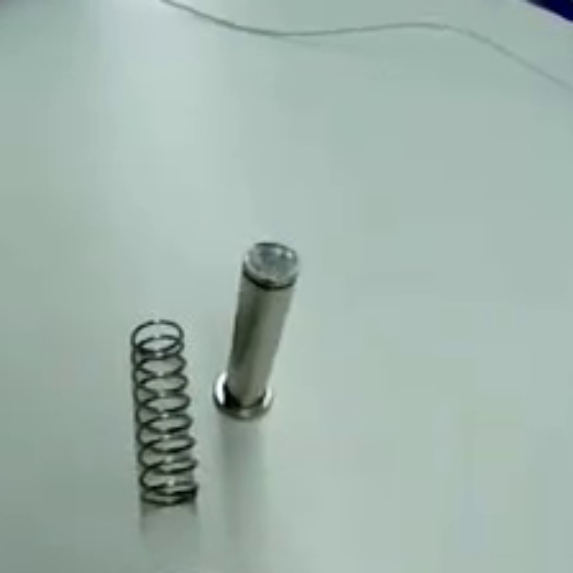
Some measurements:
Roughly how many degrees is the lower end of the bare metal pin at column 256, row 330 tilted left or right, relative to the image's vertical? left by 13°
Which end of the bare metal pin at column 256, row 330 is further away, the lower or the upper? lower
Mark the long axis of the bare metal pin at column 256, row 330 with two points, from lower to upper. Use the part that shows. column 236, row 417 and column 276, row 243
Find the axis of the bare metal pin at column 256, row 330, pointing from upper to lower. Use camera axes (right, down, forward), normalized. x=-0.18, y=0.64, z=0.75
